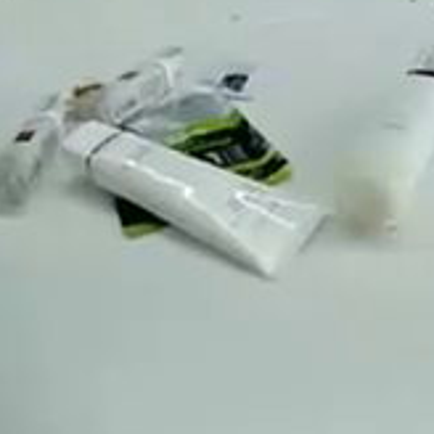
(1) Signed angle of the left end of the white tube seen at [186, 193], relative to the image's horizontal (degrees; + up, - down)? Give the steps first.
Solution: Ends: left [67, 133]; right [306, 251]
Result: 26
